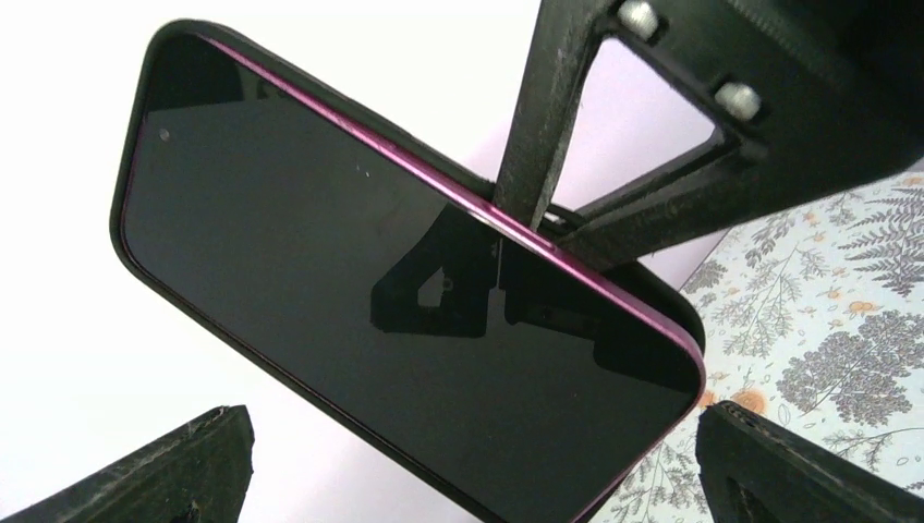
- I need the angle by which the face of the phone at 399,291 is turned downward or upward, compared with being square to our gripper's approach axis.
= Up by 8°
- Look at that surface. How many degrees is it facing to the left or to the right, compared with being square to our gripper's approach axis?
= Left by 15°
